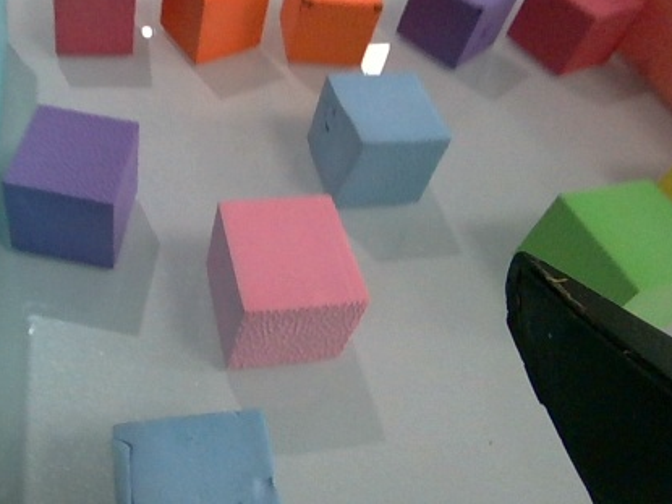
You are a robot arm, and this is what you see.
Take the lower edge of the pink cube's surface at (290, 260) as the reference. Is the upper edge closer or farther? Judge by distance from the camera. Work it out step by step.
Normal (right, down, forward): x=0.25, y=-0.55, z=-0.80
Result: farther

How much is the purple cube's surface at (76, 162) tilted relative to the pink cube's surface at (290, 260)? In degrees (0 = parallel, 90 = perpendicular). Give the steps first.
Normal (right, down, forward): x=0.27, y=-0.56, z=-0.78
Other normal: x=0.25, y=-0.55, z=-0.80
Result: 1 deg

